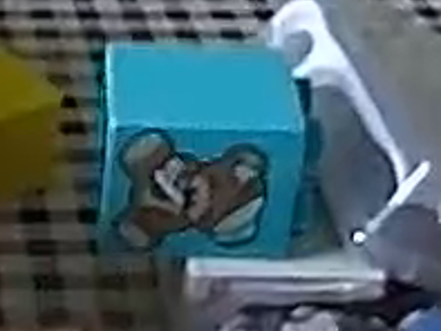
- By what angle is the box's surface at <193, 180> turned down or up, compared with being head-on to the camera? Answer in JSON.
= {"direction": "down", "degrees": 33}
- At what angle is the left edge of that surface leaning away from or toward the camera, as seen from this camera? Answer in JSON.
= {"direction": "toward", "degrees": 4}
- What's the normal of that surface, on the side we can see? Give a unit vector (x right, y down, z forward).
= [0.08, 0.54, -0.84]
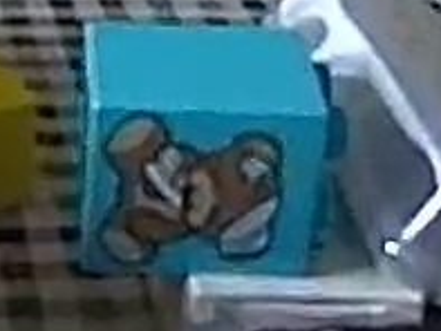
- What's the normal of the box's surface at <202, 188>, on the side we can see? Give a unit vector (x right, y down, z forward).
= [0.10, 0.50, -0.86]
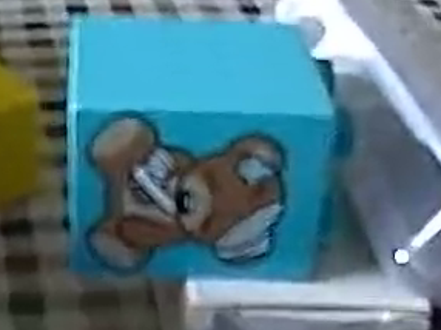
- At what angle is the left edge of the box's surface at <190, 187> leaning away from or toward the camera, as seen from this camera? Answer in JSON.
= {"direction": "toward", "degrees": 5}
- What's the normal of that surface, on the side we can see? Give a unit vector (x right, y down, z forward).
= [0.09, 0.53, -0.84]
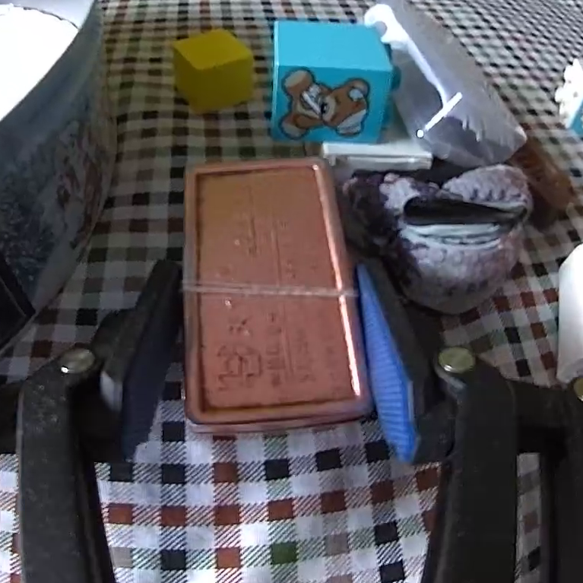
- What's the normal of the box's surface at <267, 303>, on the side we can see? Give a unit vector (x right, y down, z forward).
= [0.07, -0.42, -0.90]
